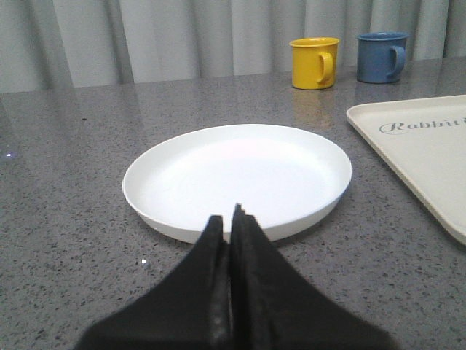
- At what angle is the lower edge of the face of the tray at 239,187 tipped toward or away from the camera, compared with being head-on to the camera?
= 61° toward.
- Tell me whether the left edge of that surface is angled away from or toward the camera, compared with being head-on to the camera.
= Away.
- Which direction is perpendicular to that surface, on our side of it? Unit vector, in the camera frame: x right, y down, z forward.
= x=-0.08, y=-0.89, z=-0.45
